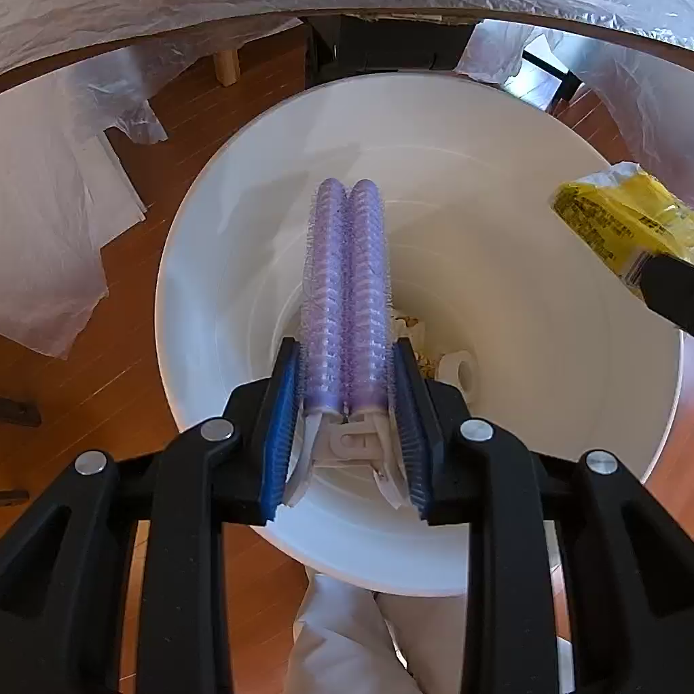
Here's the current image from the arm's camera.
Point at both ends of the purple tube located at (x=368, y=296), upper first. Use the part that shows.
(x=366, y=179) and (x=368, y=413)
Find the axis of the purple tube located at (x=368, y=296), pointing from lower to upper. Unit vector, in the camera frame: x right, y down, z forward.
x=0.02, y=-0.90, z=0.44
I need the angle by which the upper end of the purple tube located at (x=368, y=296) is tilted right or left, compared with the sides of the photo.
1° left
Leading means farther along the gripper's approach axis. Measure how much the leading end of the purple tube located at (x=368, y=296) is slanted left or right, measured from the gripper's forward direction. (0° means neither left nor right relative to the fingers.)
2° right
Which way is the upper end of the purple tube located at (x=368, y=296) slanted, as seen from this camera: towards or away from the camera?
Away
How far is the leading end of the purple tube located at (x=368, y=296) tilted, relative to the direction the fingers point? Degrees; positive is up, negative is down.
36
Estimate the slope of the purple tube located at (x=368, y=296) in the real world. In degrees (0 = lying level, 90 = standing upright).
14°
